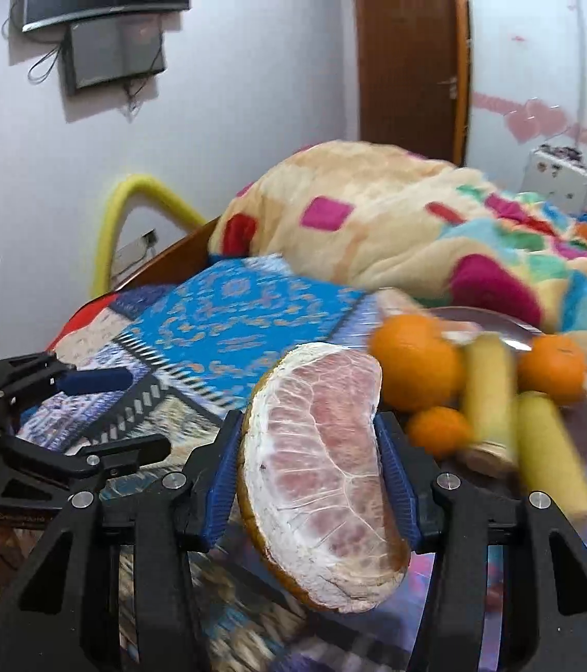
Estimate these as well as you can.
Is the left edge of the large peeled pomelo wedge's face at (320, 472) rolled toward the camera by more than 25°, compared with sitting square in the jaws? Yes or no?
no
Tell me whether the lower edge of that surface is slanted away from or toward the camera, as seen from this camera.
toward the camera
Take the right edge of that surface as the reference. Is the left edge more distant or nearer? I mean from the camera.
nearer
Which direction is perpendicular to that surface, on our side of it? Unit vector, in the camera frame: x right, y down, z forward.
(0.26, -0.68, -0.69)
